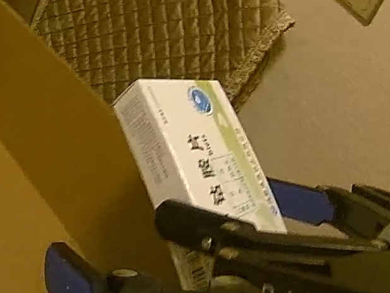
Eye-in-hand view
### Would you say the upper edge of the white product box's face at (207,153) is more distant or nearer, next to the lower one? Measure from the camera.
More distant

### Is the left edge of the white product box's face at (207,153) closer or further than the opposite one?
Closer

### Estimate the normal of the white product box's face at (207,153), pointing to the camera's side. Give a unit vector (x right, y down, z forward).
(0.66, -0.48, -0.58)

